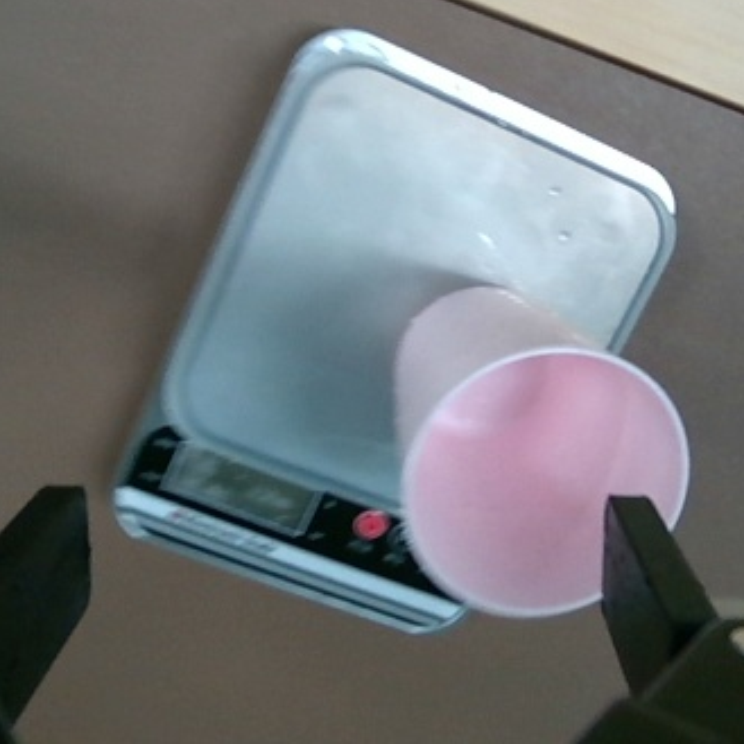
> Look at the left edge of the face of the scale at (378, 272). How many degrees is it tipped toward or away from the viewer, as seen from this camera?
3 degrees toward
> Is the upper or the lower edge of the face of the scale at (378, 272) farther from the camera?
Lower
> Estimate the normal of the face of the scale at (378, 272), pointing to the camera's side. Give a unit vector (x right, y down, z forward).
[0.04, 0.38, -0.92]
